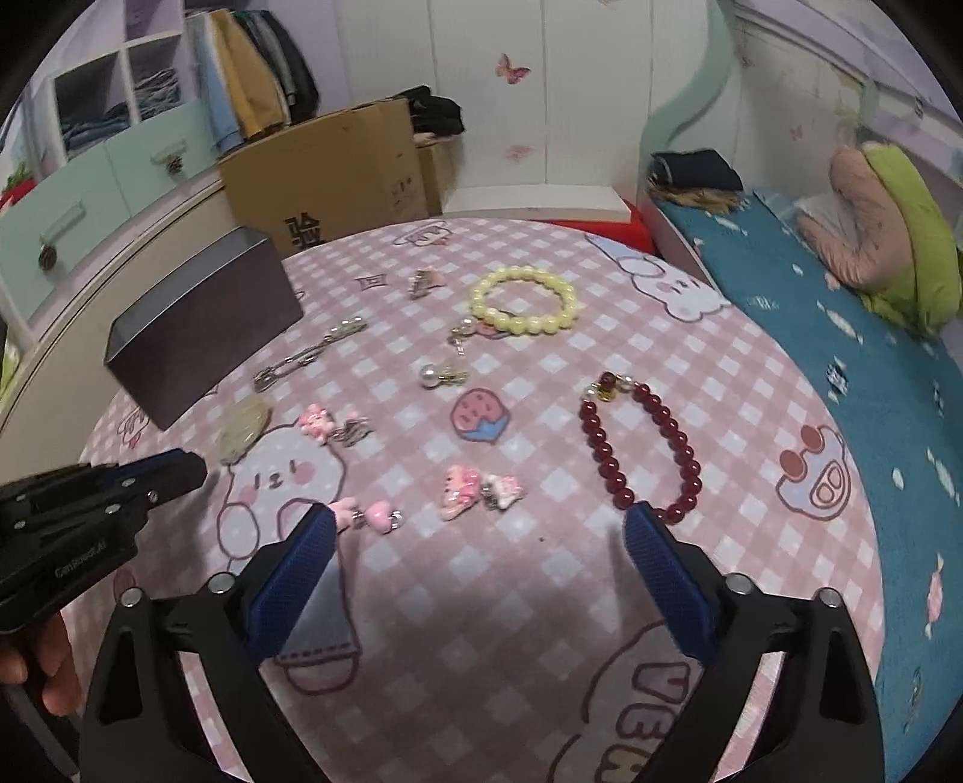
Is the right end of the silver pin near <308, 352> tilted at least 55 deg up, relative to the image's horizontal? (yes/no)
No
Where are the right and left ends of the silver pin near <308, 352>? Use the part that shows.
<364, 319> and <254, 388>
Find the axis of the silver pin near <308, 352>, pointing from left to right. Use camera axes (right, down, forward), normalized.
x=0.82, y=-0.51, z=0.26
